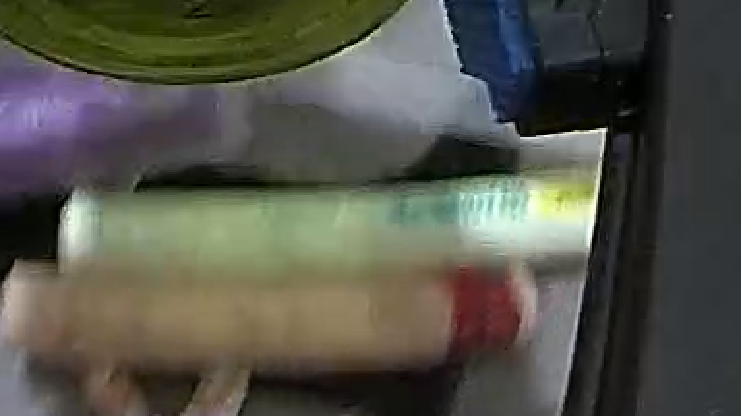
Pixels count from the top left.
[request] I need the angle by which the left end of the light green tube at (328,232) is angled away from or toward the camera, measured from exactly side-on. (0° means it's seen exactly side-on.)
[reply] 8 degrees toward the camera
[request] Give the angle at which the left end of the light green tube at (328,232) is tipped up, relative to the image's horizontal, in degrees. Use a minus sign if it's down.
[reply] -2
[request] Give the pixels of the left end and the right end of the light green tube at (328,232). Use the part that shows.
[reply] (55,225) and (599,209)
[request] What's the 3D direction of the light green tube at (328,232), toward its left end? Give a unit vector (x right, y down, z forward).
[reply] [-0.99, 0.02, -0.17]
